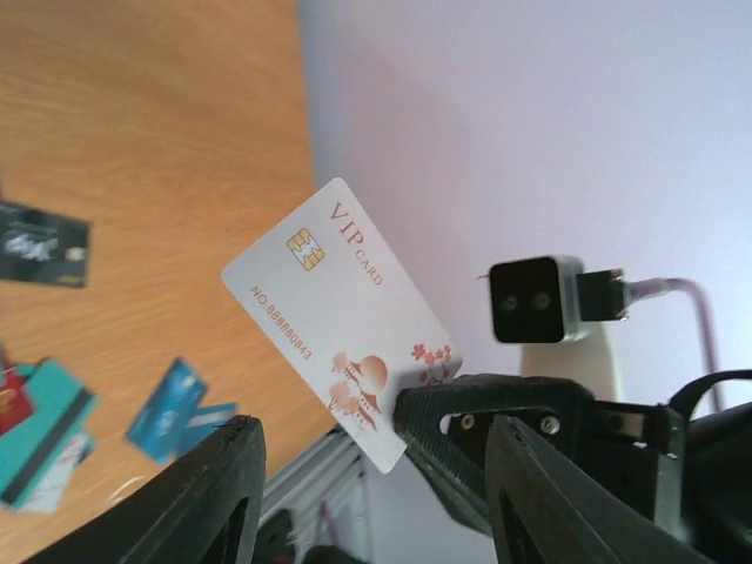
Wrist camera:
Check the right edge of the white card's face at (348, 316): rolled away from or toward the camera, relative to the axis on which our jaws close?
Away.
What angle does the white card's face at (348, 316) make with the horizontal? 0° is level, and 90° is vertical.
30°.
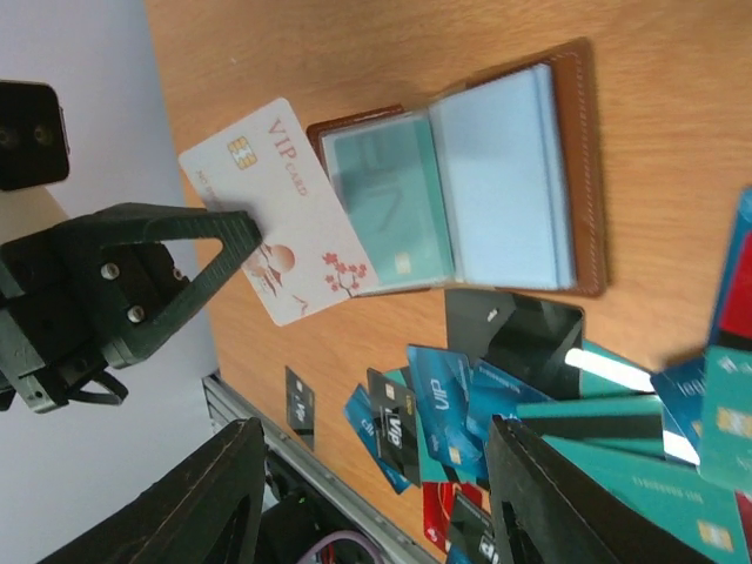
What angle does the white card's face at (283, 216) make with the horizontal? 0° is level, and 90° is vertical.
42°.
